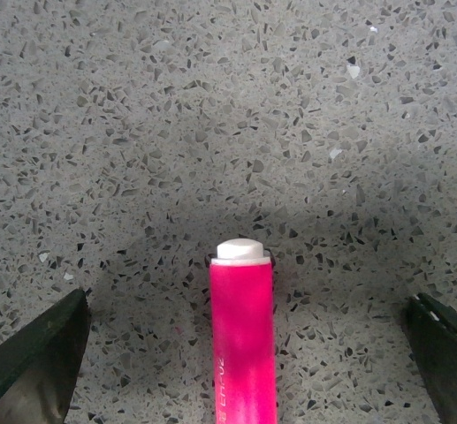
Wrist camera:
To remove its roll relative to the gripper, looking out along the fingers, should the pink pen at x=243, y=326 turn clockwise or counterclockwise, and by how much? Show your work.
Ends: upper x=240, y=239; lower x=247, y=423
Axis, lower to upper (right, down, forward): x=-0.04, y=-1.00, z=0.01
Fingers: x=-0.04, y=-0.49, z=0.87
Result: Turn it clockwise by 4°
